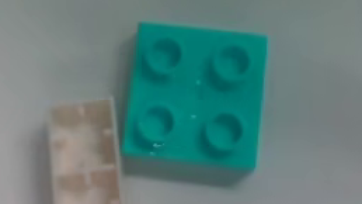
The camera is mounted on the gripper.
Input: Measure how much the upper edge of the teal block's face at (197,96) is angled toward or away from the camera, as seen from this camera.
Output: 6 degrees away from the camera
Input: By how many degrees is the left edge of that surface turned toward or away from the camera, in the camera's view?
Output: 1 degree away from the camera
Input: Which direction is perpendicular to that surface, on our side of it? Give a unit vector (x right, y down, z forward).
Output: x=-0.03, y=-0.10, z=-0.99
